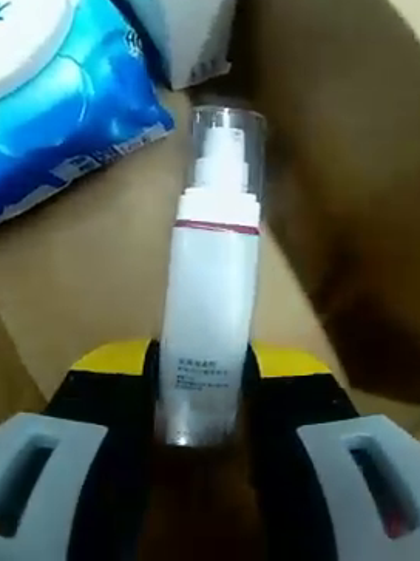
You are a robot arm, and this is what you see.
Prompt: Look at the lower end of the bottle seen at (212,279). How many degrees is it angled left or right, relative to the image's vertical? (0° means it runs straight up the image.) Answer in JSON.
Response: {"direction": "left", "degrees": 7}

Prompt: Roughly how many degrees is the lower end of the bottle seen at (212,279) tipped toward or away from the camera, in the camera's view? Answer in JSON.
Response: {"direction": "away", "degrees": 5}

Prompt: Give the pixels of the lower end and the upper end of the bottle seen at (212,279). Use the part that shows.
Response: (189,447) and (229,108)

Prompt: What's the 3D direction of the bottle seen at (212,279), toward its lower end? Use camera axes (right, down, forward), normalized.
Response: x=-0.11, y=0.99, z=0.07

